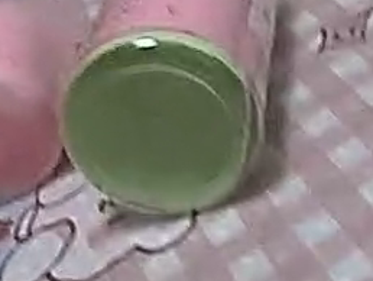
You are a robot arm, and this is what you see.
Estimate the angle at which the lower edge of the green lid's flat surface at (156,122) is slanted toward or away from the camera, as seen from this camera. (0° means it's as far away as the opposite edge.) 33° away from the camera
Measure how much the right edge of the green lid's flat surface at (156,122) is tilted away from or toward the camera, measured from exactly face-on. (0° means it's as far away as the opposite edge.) 11° toward the camera
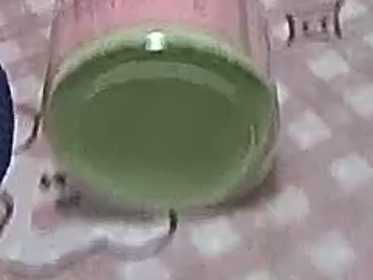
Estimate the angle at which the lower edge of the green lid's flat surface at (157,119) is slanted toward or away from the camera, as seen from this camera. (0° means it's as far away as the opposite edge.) 39° away from the camera
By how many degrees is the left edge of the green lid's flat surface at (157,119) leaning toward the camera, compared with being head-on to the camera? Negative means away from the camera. 0
